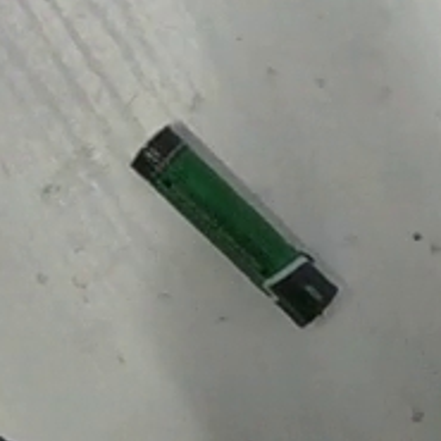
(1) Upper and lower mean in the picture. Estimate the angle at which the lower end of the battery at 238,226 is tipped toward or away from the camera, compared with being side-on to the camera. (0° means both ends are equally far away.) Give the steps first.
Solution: Ends: lower 323,312; upper 152,138
Axis, upper to lower (right, down, forward): (0.70, 0.71, 0.02)
Result: Away by 2°.
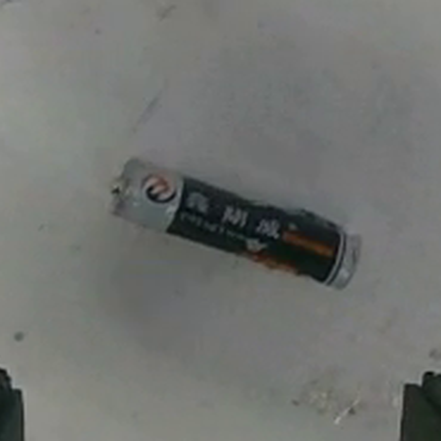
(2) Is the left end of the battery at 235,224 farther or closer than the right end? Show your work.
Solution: Ends: left 113,186; right 356,262
Axis, right to left (right, down, forward): (-0.94, -0.29, -0.18)
Result: Closer.
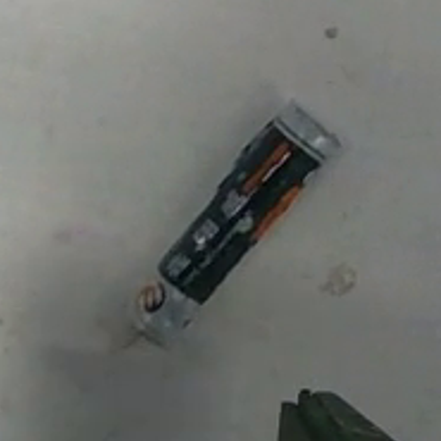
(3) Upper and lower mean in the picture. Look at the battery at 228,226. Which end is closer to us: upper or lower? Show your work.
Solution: Ends: upper 315,118; lower 142,332
Axis, lower to upper (right, down, forward): (0.61, -0.76, -0.23)
Result: Upper.
